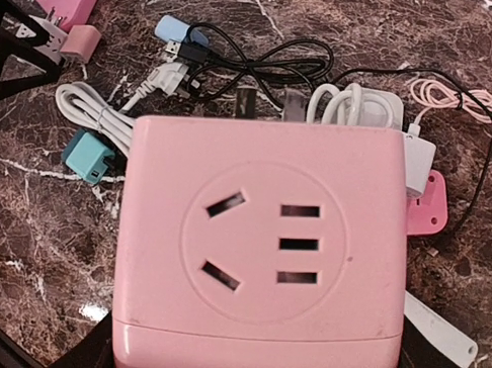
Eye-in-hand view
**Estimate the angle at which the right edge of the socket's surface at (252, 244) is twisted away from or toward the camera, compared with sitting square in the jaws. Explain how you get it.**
Normal (right, down, forward): x=-0.03, y=-0.18, z=-0.98
Line between the fingertips: x=1.00, y=0.00, z=-0.03
Result: 0 degrees.

